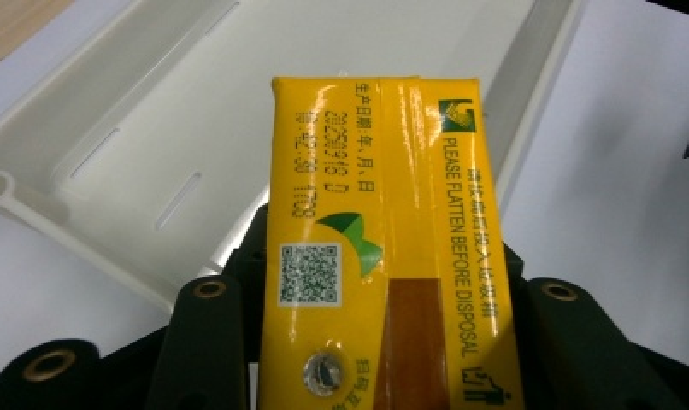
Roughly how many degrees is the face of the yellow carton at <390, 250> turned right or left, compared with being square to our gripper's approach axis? 1 deg right
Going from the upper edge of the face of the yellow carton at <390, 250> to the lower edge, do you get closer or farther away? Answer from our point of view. Closer
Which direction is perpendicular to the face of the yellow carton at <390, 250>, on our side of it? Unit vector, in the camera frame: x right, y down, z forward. (0.05, -0.27, -0.96)
